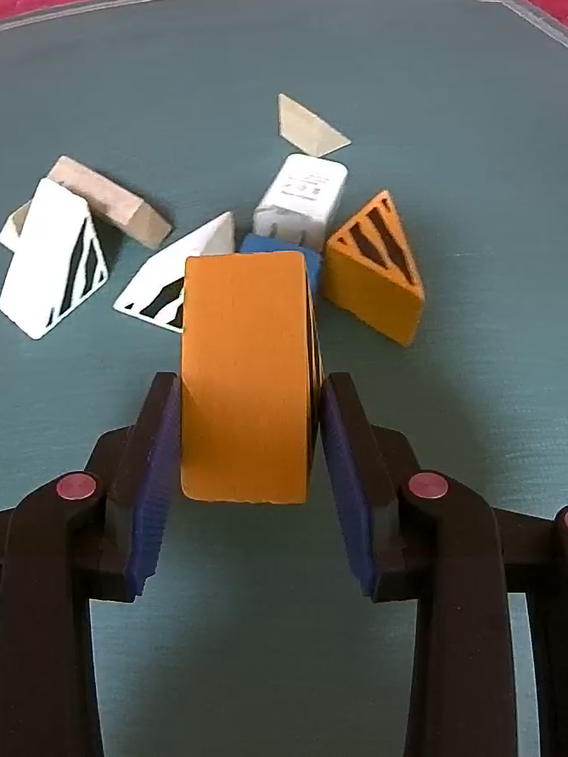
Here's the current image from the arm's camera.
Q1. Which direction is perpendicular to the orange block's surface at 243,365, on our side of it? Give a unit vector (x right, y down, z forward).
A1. x=-0.29, y=0.03, z=-0.96

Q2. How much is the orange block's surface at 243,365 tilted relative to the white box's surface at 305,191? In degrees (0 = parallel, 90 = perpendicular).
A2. 39 degrees

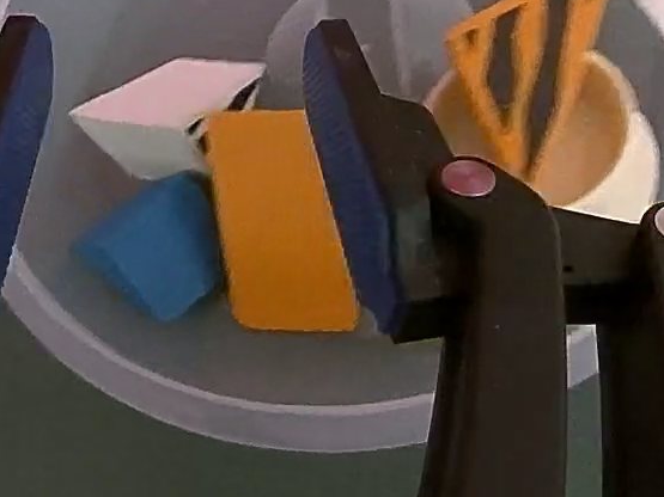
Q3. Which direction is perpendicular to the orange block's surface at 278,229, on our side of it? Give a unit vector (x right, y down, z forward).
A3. x=-0.01, y=0.38, z=-0.93

